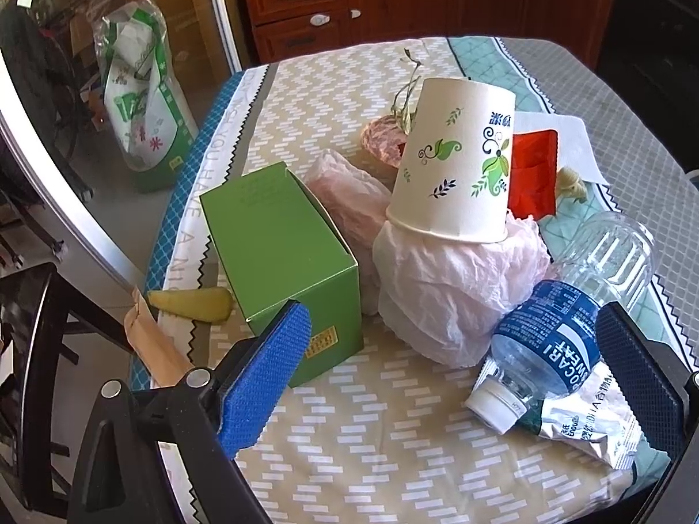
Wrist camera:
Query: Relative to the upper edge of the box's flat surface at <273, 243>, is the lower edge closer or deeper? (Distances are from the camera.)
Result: closer
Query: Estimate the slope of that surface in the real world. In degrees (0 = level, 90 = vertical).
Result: 10°
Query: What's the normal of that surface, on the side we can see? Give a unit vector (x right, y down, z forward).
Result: x=-0.06, y=-0.62, z=-0.78
